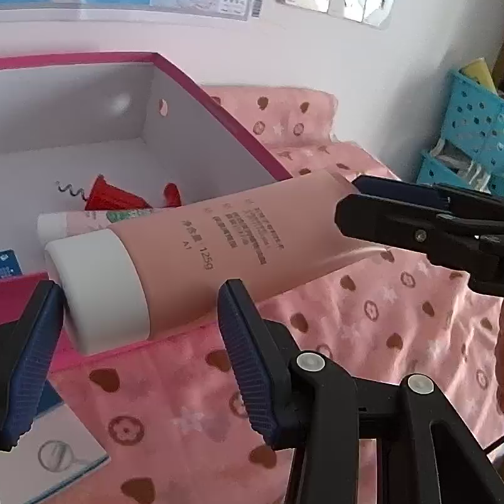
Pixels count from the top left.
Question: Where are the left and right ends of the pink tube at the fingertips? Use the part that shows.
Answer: (60, 303) and (363, 200)

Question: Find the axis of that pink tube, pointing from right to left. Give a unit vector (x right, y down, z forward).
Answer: [-0.74, 0.27, -0.61]

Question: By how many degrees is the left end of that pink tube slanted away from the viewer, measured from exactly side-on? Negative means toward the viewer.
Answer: -39

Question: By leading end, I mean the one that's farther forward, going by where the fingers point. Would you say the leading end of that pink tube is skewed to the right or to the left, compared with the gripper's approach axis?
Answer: To the right

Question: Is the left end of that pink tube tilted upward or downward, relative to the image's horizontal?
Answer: Downward

